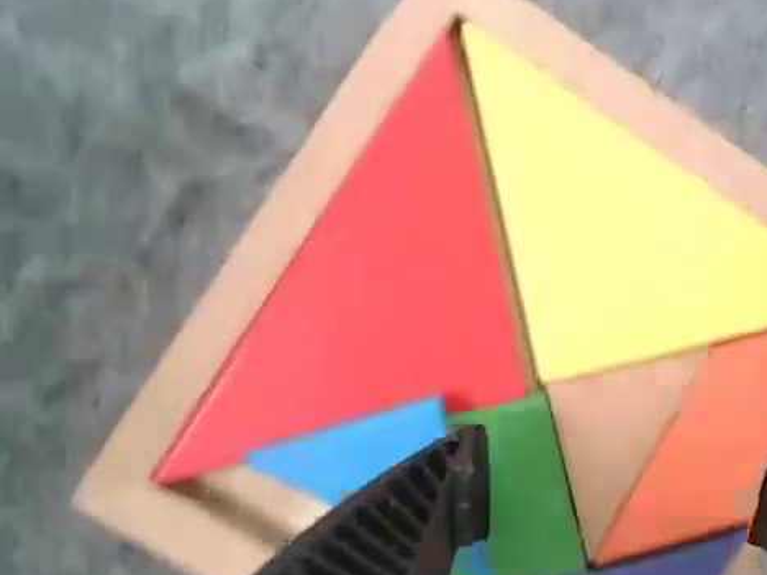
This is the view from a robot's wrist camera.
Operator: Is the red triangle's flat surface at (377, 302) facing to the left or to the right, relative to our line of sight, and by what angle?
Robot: 7° left.
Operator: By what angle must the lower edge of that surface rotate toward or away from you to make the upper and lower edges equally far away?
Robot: Turn it 2° away from me.
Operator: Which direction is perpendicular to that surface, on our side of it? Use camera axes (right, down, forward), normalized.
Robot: x=-0.12, y=-0.05, z=-0.99
